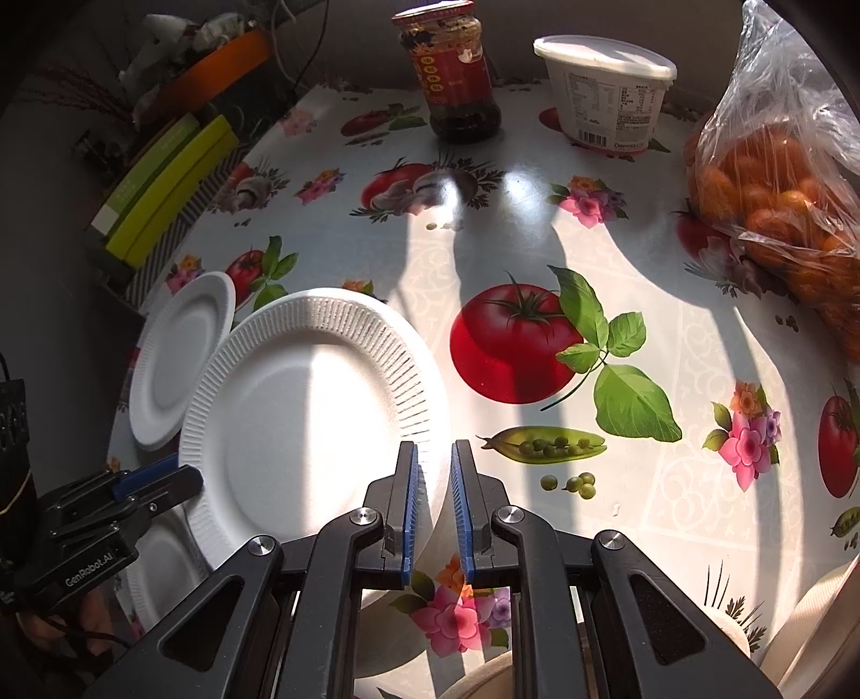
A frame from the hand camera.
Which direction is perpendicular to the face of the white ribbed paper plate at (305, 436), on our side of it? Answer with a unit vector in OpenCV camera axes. [-0.26, -0.40, -0.88]
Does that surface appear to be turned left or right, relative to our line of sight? left
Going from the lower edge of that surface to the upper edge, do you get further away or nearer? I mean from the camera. further away
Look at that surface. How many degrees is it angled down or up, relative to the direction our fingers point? 36° up
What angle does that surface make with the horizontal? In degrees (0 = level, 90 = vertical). 1°
